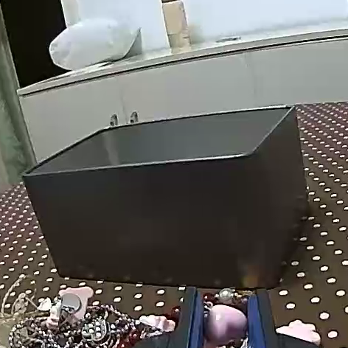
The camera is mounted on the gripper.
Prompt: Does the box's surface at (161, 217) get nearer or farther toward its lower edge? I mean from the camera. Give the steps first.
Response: Normal (right, down, forward): [-0.43, 0.37, -0.82]
Result: farther

